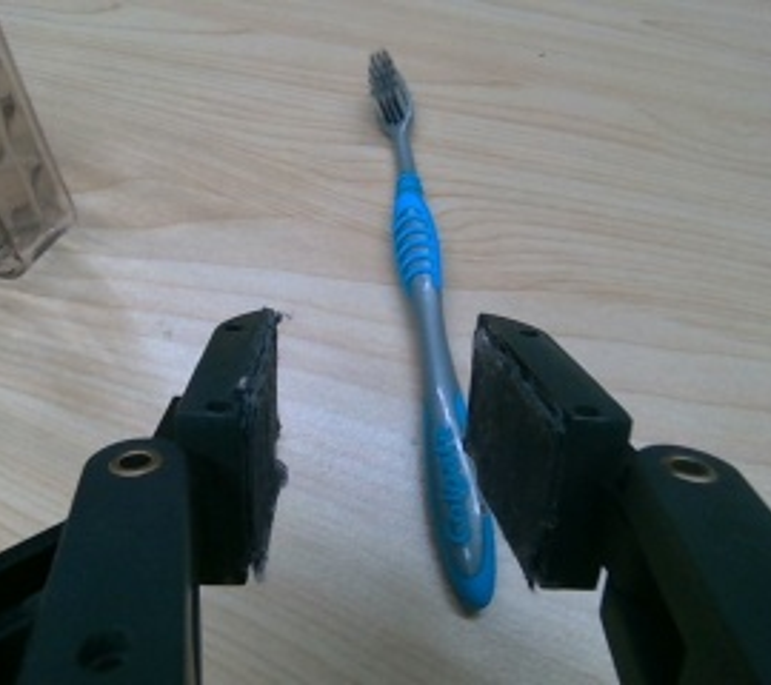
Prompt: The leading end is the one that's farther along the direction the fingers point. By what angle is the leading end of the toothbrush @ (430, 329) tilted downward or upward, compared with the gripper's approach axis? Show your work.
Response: Ends: upper (386, 50); lower (474, 609)
Axis, lower to upper (right, down, forward): [-0.09, -0.83, 0.56]
Fingers: [-0.10, -0.31, 0.95]
Result: 38° up.

